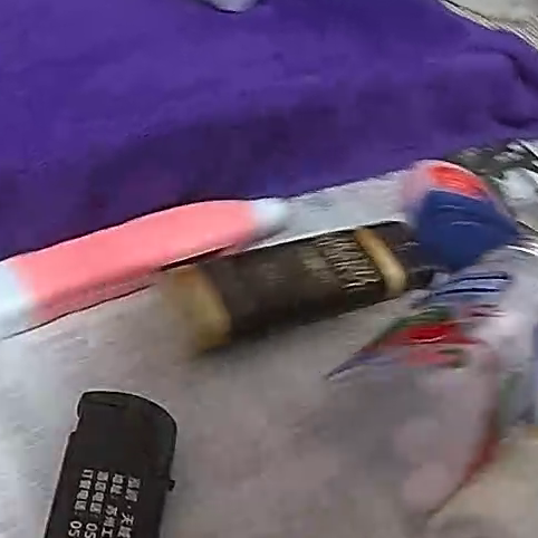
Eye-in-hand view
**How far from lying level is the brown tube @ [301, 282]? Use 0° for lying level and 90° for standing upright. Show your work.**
Ends: left [173, 315]; right [428, 251]
Axis, right to left (right, down, forward): [-0.83, 0.21, -0.53]
Up: [0.27, -0.66, -0.70]
Result: 1°

